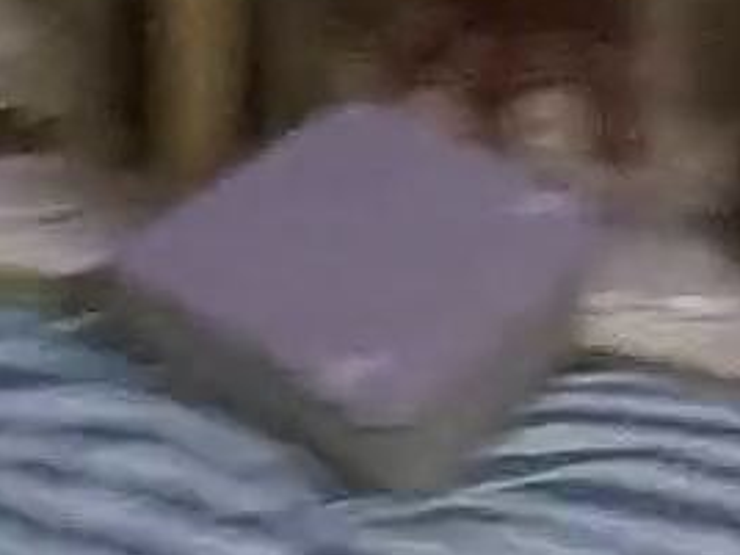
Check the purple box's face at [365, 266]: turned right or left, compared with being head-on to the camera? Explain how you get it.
Normal (right, down, forward): [0.13, -0.79, -0.60]
Result: right
